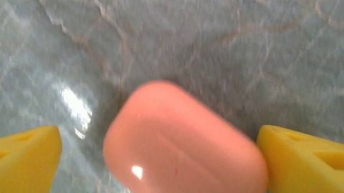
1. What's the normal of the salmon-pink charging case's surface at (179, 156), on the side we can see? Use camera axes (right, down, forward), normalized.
x=-0.09, y=0.15, z=-0.99
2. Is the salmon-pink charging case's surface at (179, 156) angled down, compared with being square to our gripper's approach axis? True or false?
False
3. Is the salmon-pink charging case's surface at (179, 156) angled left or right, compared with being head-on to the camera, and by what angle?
4 deg left
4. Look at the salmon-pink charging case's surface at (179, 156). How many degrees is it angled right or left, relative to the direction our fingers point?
9 deg left
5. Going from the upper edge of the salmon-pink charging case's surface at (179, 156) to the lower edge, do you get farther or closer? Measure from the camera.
Farther
